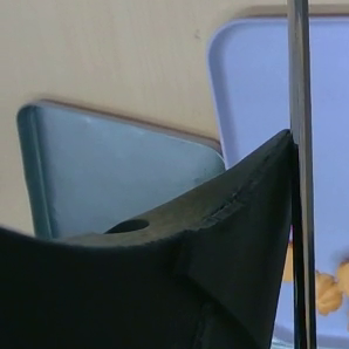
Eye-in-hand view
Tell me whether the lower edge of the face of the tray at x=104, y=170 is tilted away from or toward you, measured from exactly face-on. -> Away
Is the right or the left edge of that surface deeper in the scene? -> Left
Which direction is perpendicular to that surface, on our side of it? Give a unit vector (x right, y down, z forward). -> (-0.50, 0.52, -0.69)
